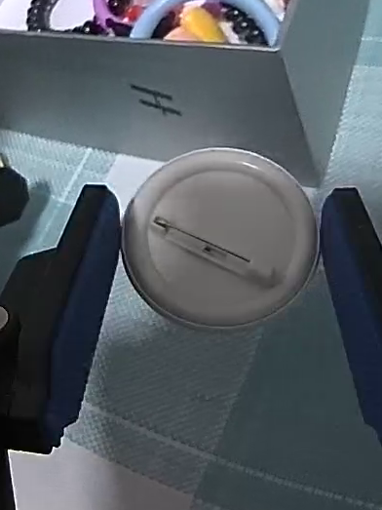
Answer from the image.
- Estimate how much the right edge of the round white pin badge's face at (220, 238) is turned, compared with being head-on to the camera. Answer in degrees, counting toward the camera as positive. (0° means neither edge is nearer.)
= 0
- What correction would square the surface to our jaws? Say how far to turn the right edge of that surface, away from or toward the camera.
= Turn it 1 degree away from the camera.
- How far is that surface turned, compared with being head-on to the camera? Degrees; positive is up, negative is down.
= 16
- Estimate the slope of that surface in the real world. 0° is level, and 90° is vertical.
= 18 degrees.
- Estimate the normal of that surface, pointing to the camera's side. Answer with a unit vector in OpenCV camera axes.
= x=-0.05, y=-0.25, z=-0.97
